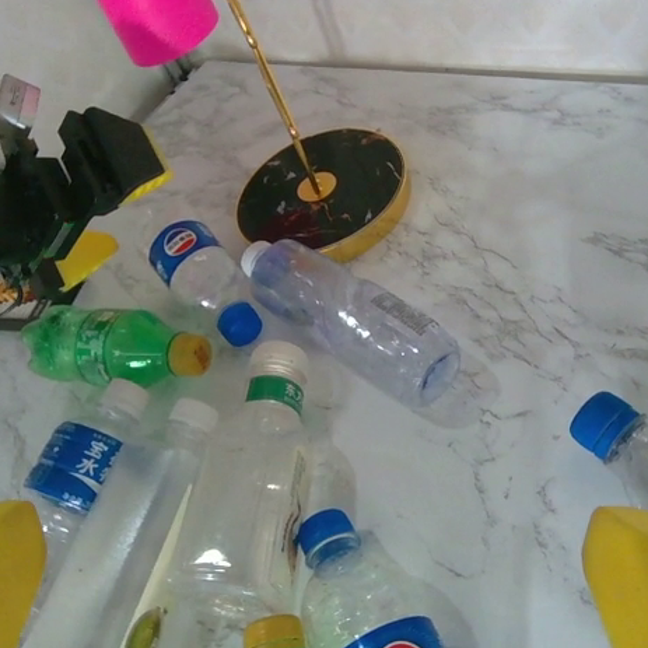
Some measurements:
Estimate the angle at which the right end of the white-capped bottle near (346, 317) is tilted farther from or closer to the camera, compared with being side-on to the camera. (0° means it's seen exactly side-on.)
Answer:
closer by 36 degrees
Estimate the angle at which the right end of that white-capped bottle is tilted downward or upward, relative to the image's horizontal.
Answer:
down by 34 degrees
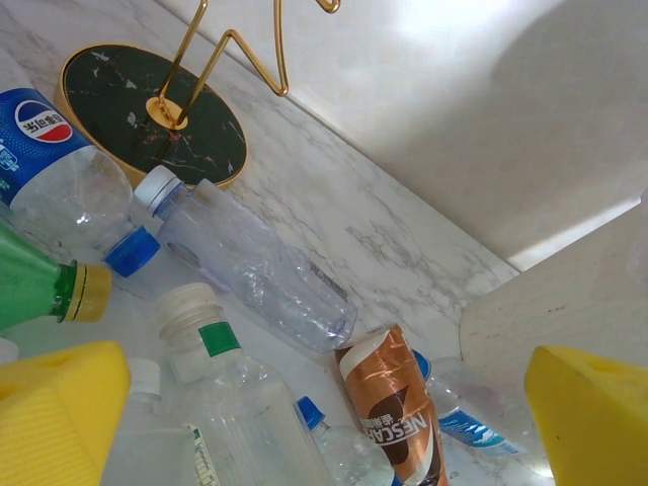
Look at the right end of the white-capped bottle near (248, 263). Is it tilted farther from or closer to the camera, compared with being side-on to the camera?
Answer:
farther
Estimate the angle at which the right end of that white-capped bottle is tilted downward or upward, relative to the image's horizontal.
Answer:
down by 39 degrees
